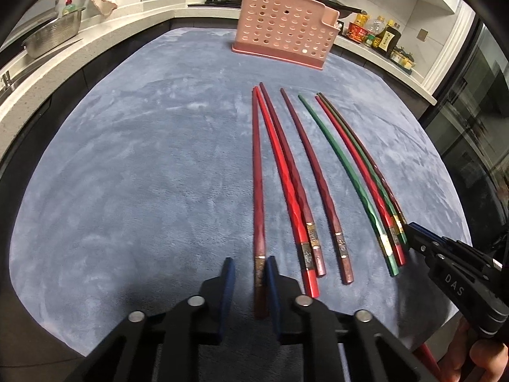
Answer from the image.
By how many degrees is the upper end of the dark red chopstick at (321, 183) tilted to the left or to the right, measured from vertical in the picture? 19 deg left
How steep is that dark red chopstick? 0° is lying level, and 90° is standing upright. 0 deg
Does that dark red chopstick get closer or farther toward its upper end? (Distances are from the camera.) farther
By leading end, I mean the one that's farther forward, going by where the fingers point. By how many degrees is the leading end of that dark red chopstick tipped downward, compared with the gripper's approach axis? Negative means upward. -49
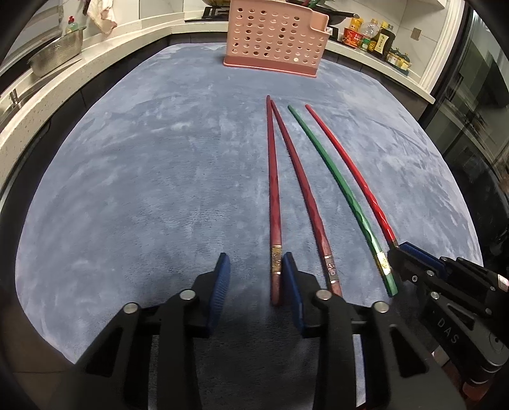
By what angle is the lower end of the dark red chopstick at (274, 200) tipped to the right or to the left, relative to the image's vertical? 2 deg right
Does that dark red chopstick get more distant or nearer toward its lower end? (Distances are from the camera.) nearer
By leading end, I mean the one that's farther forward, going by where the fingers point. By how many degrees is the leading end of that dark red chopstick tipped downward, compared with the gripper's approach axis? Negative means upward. -44
